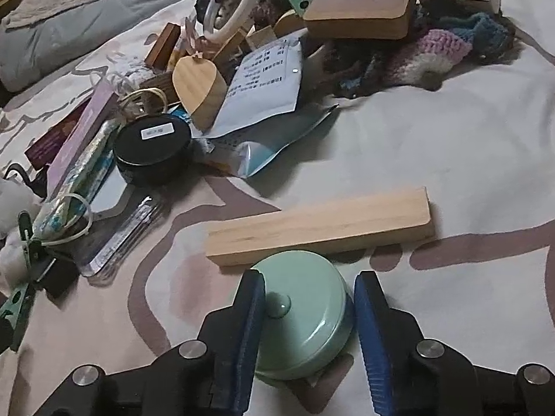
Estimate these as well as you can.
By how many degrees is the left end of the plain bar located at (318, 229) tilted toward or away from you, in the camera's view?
19 degrees away from me.

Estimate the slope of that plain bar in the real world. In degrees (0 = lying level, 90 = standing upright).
2 degrees.

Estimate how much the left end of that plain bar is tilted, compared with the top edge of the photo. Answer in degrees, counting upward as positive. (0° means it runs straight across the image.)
-9

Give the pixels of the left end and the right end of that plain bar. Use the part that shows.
(204, 245) and (430, 210)

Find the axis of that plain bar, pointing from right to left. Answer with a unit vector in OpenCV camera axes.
(-0.91, 0.16, 0.39)

